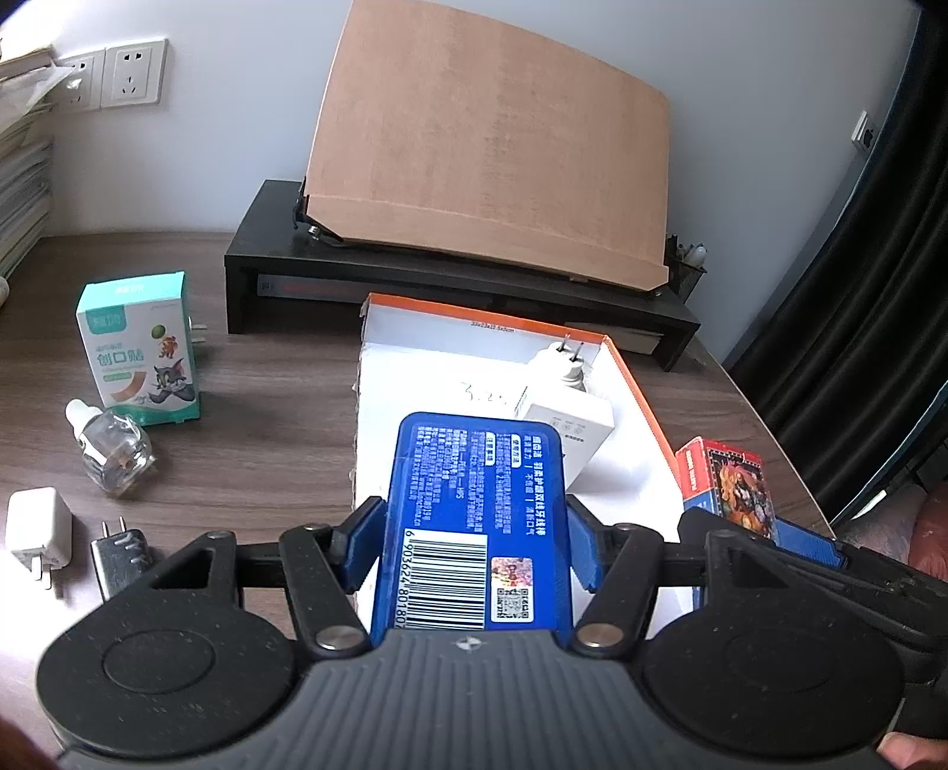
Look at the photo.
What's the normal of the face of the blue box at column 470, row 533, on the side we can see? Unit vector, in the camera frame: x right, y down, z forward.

[0.10, -0.67, -0.74]

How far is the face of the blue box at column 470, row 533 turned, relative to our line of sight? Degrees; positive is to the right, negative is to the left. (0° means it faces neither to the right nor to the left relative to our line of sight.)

6

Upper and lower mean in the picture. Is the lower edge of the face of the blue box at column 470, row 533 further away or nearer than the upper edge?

nearer

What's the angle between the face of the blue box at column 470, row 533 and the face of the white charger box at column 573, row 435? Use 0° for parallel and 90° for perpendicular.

80 degrees

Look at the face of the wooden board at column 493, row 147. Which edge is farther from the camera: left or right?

right

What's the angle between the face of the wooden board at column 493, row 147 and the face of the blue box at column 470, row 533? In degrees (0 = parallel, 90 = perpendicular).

53 degrees

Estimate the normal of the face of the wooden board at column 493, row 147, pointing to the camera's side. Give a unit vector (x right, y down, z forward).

[0.35, 0.17, -0.92]

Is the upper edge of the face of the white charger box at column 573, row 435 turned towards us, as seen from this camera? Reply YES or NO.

YES

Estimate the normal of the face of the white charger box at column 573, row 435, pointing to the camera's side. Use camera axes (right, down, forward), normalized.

[-0.08, 0.61, -0.79]

